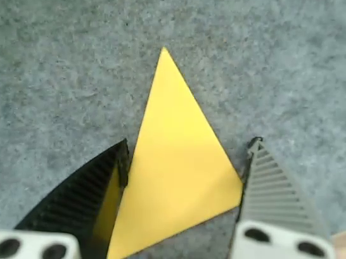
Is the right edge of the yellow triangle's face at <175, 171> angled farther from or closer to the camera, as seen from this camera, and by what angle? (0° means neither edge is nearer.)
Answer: Closer to the camera by 1°
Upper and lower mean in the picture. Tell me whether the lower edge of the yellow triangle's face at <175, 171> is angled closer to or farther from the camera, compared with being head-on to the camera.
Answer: Farther from the camera
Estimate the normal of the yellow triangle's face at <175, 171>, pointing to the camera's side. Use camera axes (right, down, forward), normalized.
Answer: [-0.02, 0.21, -0.98]
